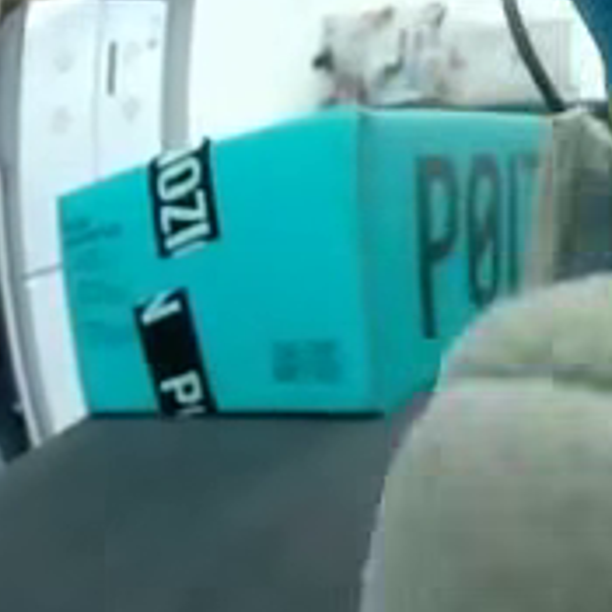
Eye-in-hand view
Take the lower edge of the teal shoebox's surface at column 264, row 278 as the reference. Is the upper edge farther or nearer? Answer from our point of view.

nearer

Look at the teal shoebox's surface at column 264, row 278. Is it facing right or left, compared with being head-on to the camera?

left

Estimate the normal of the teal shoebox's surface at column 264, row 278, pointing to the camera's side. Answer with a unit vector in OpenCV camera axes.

(-0.59, 0.23, -0.77)

